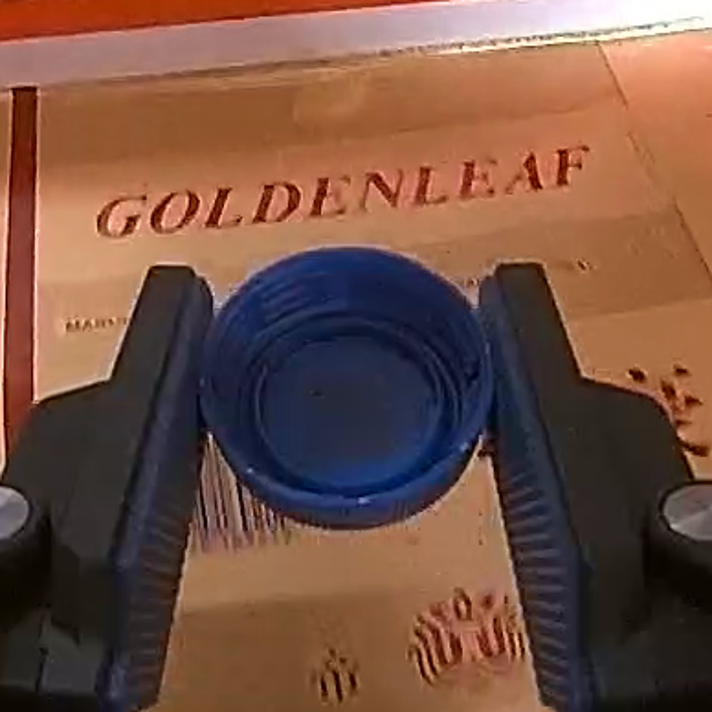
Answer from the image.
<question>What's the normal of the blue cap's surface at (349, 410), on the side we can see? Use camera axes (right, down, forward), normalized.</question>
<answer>x=0.03, y=-0.11, z=-0.99</answer>
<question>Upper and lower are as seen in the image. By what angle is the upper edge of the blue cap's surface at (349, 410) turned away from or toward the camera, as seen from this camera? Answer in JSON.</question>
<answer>{"direction": "away", "degrees": 4}</answer>
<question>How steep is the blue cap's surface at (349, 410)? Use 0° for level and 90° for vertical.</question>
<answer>21 deg</answer>
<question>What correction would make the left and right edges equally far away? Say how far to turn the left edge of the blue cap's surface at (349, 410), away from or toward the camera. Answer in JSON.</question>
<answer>{"turn": "away", "degrees": 2}</answer>
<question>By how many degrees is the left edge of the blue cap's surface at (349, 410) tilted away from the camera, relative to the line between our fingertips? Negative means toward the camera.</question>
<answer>-1</answer>
